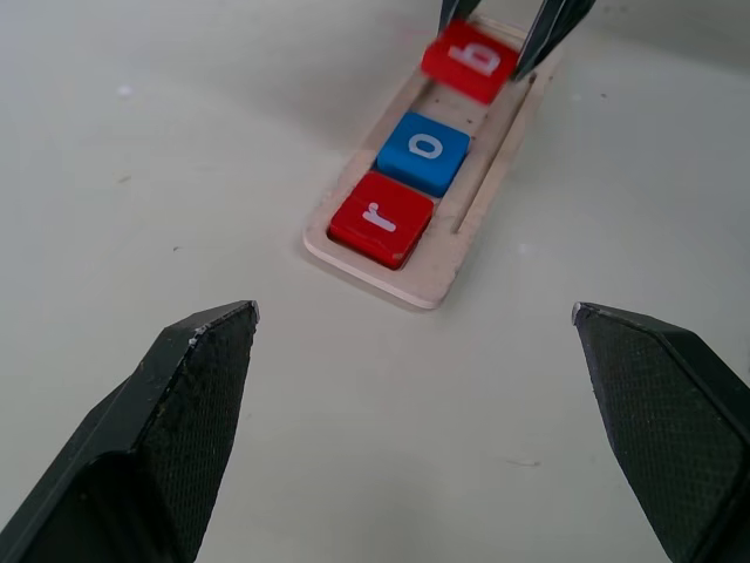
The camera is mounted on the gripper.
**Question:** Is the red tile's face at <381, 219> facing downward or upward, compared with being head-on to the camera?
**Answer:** upward

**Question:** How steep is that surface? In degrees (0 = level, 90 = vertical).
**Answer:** 3°

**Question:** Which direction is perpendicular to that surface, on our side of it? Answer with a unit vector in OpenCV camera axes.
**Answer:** (0.12, -0.41, -0.91)

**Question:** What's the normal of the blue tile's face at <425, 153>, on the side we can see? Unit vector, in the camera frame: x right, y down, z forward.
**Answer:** (0.10, -0.38, -0.92)

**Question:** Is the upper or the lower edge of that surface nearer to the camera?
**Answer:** the lower edge

